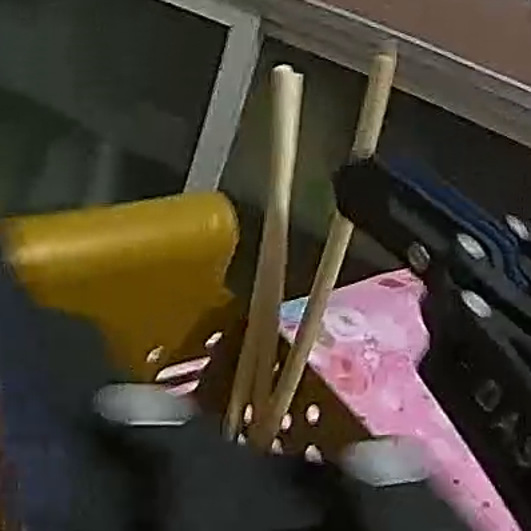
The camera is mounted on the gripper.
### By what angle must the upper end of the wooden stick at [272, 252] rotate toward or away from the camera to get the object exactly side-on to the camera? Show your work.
Ends: upper [289, 65]; lower [239, 438]
Axis, lower to upper (right, down, forward): [0.11, -0.96, -0.24]
Result: Turn it 14 degrees away from the camera

